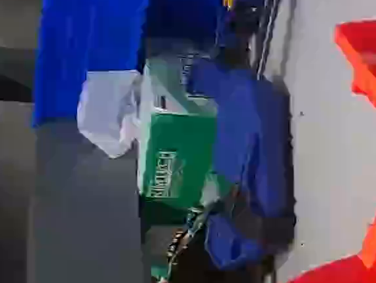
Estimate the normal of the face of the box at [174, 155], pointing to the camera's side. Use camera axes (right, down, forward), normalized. x=0.08, y=0.58, z=-0.81
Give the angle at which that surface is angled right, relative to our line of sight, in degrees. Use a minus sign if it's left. 5
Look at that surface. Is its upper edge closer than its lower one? Yes.
